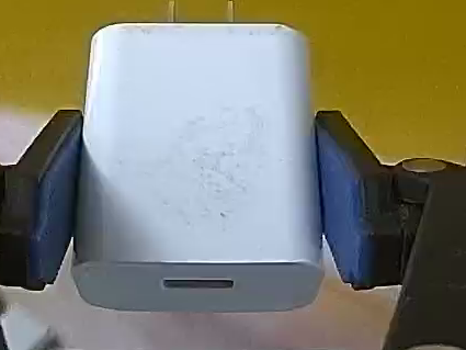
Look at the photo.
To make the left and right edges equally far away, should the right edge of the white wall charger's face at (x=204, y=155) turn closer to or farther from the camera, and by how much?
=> turn it 5° farther from the camera
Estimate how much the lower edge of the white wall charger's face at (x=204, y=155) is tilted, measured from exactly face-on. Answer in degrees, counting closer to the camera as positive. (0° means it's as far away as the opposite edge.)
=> 27
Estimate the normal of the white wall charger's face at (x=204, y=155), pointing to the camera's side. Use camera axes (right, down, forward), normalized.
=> [-0.05, -0.43, -0.90]
